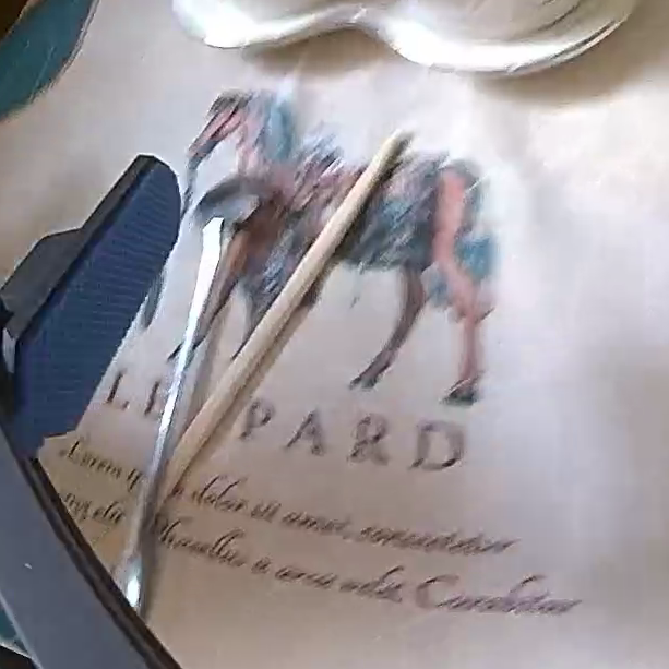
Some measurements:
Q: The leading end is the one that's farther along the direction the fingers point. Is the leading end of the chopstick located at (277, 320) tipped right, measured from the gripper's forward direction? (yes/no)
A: Yes
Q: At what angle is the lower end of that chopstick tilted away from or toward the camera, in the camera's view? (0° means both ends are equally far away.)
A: 5 degrees toward the camera
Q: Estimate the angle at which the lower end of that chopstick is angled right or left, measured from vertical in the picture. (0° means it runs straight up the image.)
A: 34 degrees left
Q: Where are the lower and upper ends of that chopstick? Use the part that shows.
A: (155, 501) and (399, 131)
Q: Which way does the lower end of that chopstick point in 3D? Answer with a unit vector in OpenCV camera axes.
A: x=-0.52, y=0.85, z=-0.10
